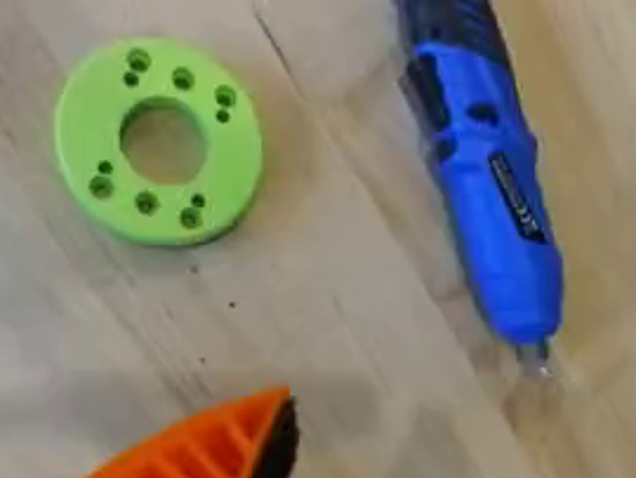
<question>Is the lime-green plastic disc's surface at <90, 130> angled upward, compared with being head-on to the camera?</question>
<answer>yes</answer>
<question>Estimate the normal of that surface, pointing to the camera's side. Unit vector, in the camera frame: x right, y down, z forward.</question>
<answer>x=0.25, y=-0.11, z=-0.96</answer>
